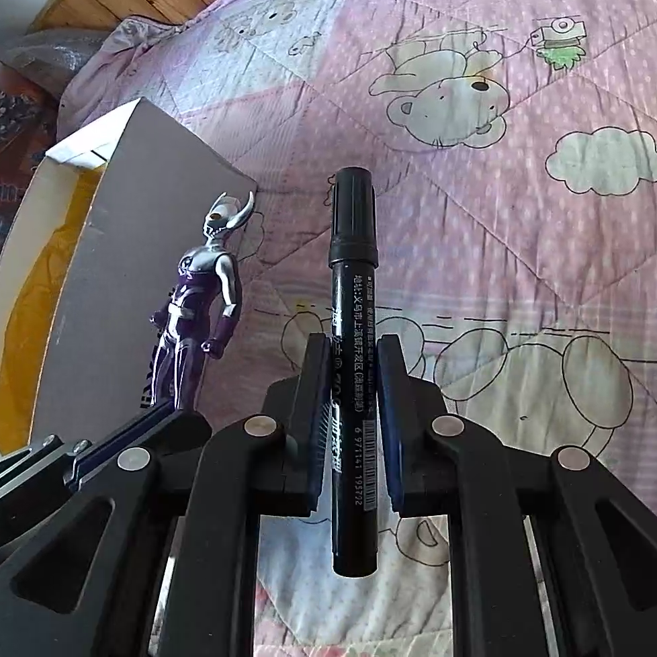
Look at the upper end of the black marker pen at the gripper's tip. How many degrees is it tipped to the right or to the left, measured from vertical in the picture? 0°.
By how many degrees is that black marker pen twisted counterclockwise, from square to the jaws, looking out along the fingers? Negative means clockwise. 0
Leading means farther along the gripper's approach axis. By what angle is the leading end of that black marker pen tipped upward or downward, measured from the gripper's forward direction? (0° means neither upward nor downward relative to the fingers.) Up by 54°.
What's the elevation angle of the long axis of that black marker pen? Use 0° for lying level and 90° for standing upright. 5°.
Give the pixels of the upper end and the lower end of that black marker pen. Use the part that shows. (353, 167) and (355, 577)
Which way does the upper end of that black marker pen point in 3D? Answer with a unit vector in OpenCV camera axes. x=0.01, y=-0.99, z=0.15
